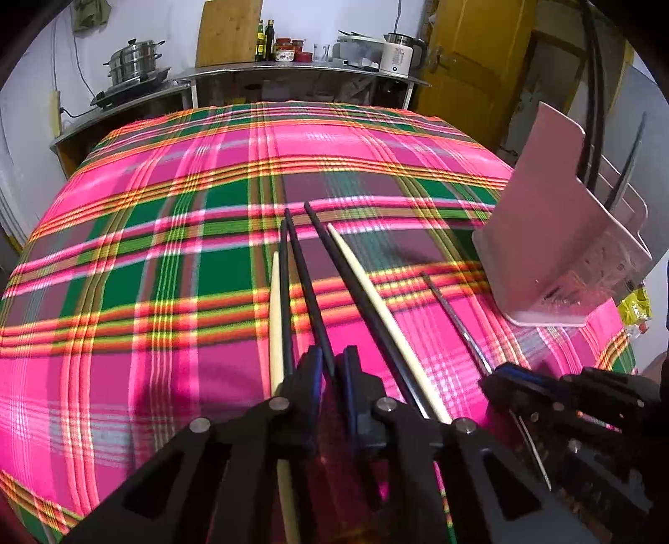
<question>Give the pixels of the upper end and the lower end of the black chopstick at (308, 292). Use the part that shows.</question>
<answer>(285, 208) and (333, 377)</answer>
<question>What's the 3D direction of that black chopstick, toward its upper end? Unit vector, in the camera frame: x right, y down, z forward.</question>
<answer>(-0.28, -0.76, 0.58)</answer>
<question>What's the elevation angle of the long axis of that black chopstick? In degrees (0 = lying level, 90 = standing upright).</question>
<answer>1°</answer>
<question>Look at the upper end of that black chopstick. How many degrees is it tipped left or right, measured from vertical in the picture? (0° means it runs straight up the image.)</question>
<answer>16° left</answer>
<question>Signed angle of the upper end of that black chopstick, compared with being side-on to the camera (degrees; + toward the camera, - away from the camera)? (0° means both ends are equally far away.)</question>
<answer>-38</answer>
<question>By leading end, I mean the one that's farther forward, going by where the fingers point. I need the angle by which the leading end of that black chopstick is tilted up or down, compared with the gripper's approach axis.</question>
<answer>40° up</answer>
